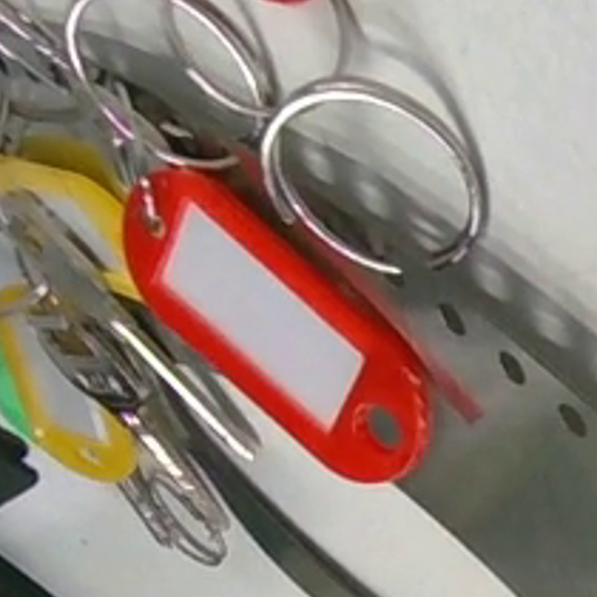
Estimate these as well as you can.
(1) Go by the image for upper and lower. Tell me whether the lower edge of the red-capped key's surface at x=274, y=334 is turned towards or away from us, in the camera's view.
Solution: Away from us.
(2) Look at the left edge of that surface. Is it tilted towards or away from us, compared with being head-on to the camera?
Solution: Away from us.
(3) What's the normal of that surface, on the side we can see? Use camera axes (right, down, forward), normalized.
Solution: (-0.69, 0.22, -0.69)
